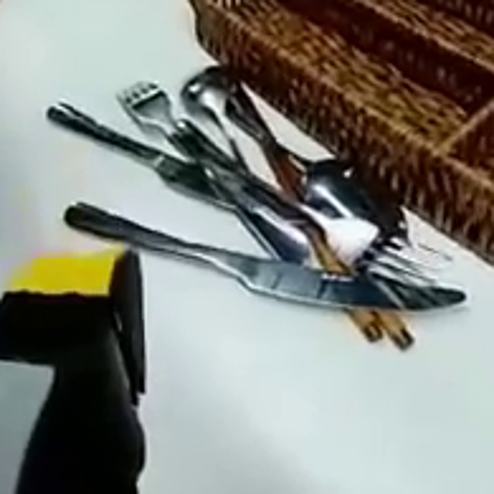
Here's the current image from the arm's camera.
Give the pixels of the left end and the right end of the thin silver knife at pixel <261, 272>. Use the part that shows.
<66, 209> and <463, 309>

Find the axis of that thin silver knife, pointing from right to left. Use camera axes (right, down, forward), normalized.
[-0.92, -0.22, 0.33]

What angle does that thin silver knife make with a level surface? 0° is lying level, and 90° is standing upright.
1 degree

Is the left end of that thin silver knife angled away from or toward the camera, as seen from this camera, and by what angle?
away by 20 degrees

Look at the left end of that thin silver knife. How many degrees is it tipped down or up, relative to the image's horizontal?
up by 14 degrees

